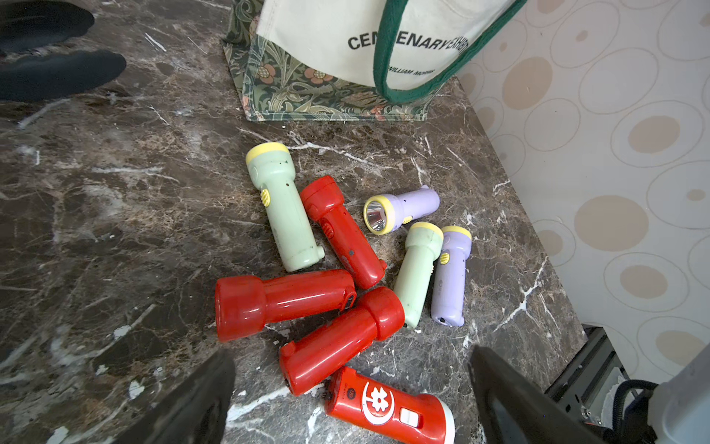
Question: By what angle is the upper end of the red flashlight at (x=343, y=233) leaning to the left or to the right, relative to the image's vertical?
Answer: 32 deg to the left.

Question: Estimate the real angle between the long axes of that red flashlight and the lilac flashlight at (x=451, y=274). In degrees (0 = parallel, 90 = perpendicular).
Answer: 60 deg.

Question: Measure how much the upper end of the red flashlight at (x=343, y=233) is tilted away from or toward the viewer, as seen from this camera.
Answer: 1 deg toward the viewer.

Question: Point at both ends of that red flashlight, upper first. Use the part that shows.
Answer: (x=312, y=182) and (x=375, y=284)

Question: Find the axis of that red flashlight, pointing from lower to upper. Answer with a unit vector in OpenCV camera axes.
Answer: [-0.55, -0.83, -0.01]

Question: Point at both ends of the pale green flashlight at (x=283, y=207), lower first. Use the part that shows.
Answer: (x=301, y=269) and (x=265, y=143)

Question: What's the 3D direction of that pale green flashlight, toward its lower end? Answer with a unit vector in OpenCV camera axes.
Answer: [0.32, 0.94, -0.12]

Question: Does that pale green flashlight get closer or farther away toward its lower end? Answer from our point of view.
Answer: Closer.

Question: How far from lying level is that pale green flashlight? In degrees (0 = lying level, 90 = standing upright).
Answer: 7 deg.

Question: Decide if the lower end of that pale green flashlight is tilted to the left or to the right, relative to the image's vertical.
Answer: To the right.

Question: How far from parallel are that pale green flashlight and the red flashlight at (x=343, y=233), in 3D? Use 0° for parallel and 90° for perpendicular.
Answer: 16 deg.

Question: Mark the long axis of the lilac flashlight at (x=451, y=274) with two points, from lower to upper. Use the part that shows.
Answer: (x=443, y=324) and (x=459, y=226)

